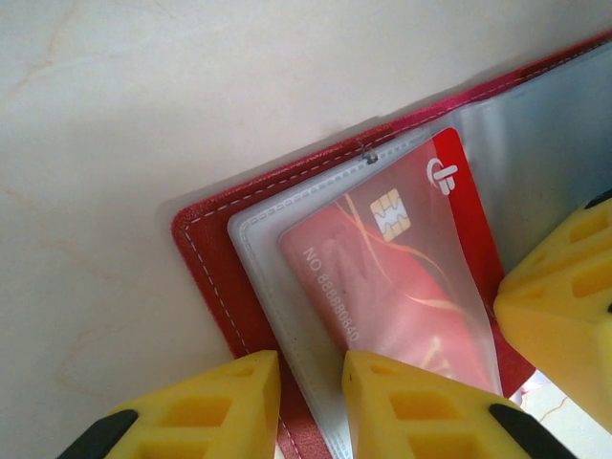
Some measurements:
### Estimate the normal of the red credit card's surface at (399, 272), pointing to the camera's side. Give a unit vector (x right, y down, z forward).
x=0.38, y=0.10, z=-0.92

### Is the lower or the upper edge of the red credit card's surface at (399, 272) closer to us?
Upper

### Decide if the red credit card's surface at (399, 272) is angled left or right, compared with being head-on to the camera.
Right

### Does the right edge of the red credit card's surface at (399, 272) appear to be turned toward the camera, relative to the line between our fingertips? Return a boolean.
False

